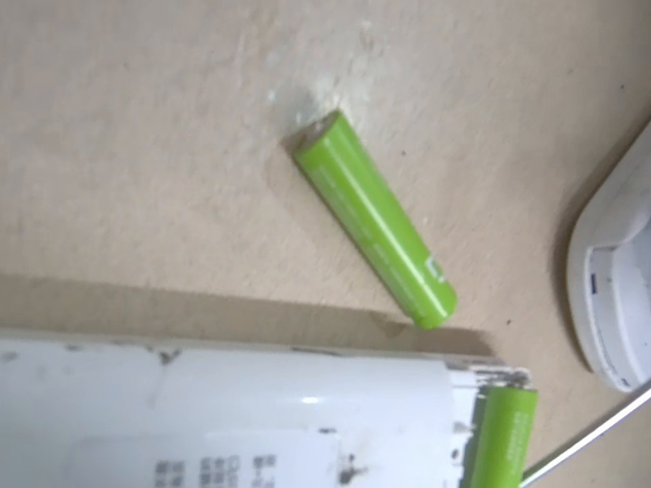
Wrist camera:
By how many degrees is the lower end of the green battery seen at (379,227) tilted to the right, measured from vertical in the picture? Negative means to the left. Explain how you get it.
Ends: lower (443,322); upper (309,124)
Result: 34

